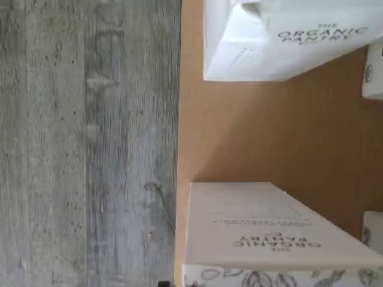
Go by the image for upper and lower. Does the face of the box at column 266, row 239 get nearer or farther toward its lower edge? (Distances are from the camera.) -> Nearer
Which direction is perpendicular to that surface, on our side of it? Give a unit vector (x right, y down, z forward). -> [-0.01, -1.00, -0.03]
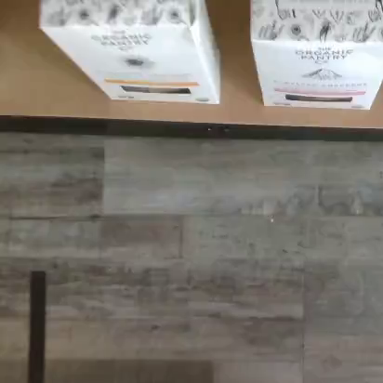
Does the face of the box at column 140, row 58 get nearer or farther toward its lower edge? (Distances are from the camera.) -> Farther
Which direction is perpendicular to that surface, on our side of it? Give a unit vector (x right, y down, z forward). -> [-0.03, 0.98, -0.17]
